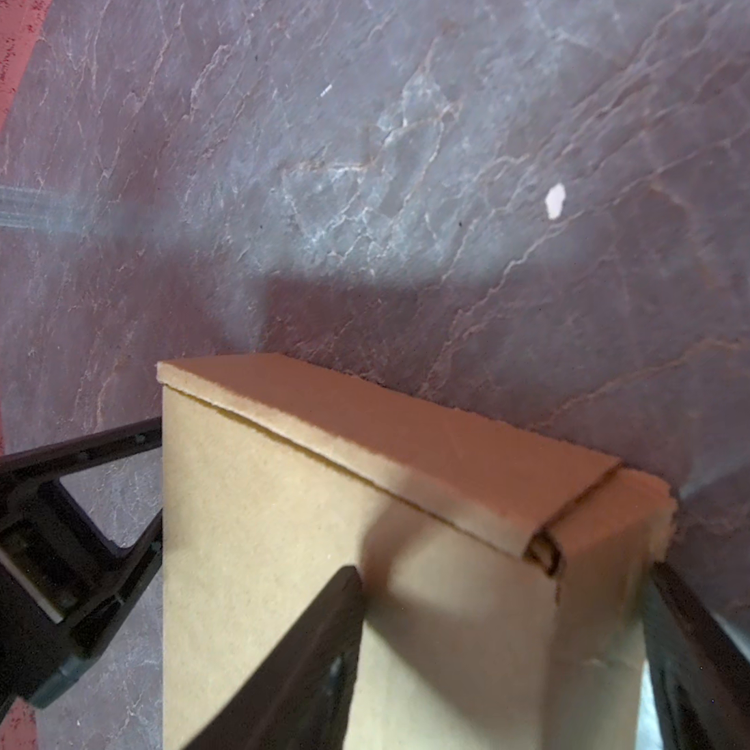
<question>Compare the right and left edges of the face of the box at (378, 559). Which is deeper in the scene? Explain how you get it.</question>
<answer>Normal (right, down, forward): (-0.74, 0.12, -0.66)
Result: left</answer>
